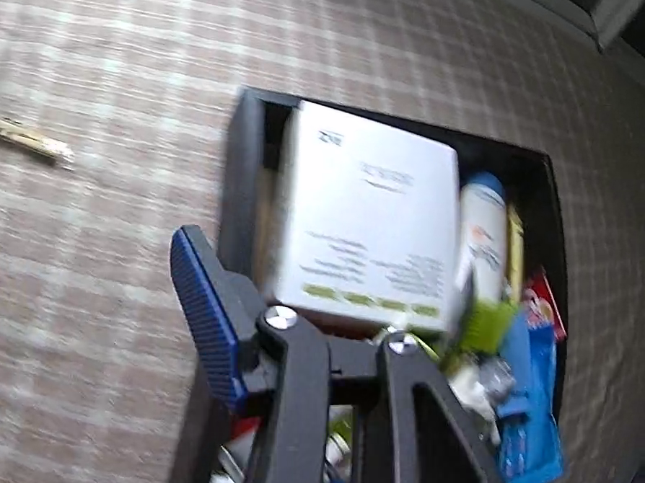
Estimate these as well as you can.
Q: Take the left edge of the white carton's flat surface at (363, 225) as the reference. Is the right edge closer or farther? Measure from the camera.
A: Farther
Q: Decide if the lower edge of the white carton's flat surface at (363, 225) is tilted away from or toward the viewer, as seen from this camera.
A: Toward
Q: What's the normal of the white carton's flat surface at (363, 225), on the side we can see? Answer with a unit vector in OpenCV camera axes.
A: (0.43, -0.25, -0.87)
